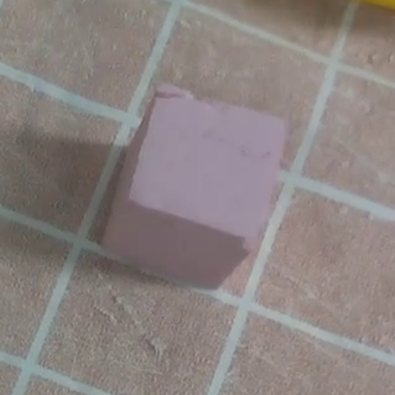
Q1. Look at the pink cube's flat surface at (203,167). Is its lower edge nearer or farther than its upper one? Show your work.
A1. Normal (right, down, forward): x=0.28, y=-0.43, z=-0.86
Result: nearer

